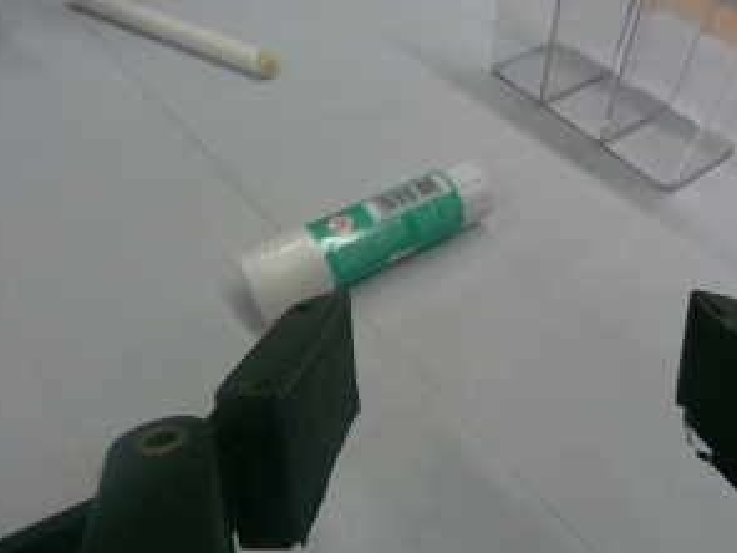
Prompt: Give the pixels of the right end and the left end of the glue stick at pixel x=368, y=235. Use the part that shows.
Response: x=489, y=183 and x=241, y=289

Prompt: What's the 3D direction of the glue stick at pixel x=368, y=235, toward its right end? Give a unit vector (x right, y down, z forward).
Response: [0.88, -0.41, 0.25]

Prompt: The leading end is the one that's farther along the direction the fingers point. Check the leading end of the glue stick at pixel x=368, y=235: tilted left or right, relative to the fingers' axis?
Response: right

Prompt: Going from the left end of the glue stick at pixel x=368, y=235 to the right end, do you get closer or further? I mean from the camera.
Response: further

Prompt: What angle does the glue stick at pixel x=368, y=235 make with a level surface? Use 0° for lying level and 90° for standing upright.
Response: 0°

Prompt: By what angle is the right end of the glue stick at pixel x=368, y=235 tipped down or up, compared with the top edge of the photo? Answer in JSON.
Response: {"direction": "up", "degrees": 23}

